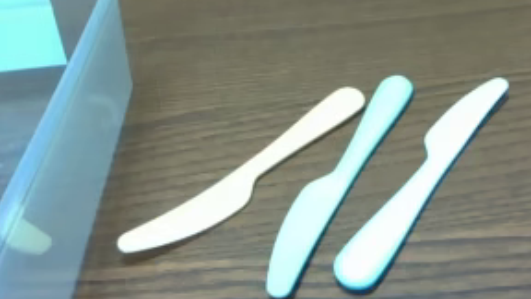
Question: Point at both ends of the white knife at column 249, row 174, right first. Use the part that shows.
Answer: column 359, row 91 and column 128, row 265

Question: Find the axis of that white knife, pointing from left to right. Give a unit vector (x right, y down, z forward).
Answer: x=0.74, y=-0.52, z=0.43

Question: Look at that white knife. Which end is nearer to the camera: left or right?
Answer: Left.

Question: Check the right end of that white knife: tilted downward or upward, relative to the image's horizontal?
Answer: Up.

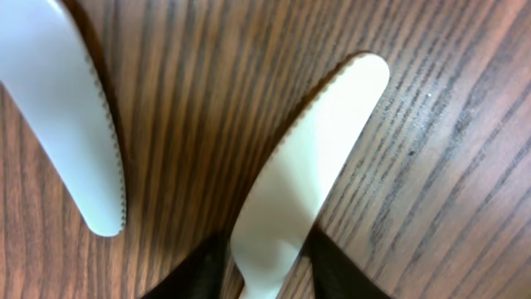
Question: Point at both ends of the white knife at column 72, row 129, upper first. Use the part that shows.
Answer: column 18, row 0 and column 115, row 234

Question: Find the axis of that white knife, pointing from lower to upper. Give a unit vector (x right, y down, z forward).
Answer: x=-0.09, y=-0.91, z=-0.41

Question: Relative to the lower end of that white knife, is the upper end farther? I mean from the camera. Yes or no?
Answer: No.

